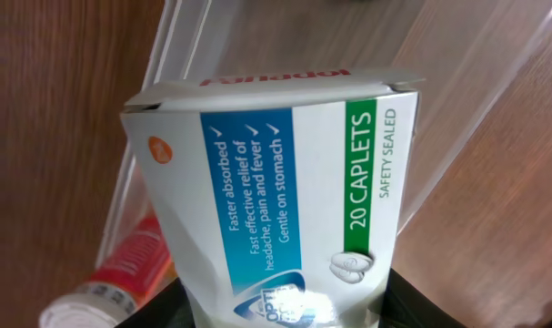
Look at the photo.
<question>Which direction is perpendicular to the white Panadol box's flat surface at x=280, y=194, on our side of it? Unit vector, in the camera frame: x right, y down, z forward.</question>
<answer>[0.01, 0.39, -0.92]</answer>
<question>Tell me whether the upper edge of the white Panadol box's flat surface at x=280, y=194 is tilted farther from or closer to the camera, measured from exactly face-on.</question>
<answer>Closer to the camera</answer>
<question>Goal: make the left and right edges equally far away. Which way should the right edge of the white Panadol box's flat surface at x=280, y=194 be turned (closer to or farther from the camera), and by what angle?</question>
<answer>Turn it 1 deg closer to the camera</answer>
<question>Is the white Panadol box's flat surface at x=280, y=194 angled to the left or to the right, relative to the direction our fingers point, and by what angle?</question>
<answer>3 deg to the right</answer>
